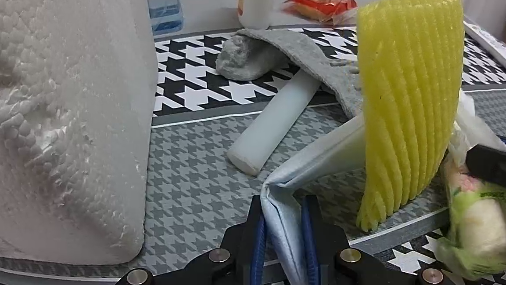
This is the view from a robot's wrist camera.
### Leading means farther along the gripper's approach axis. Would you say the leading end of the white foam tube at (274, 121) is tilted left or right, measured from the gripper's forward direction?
right

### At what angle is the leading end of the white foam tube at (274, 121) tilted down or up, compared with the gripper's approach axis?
31° up

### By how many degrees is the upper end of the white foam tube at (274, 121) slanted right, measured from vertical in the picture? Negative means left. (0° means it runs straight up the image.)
38

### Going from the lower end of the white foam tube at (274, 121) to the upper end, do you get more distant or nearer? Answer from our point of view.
more distant

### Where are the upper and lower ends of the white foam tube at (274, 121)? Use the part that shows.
(311, 74) and (237, 168)

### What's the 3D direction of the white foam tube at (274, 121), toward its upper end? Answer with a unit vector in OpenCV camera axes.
(0.53, -0.66, 0.53)

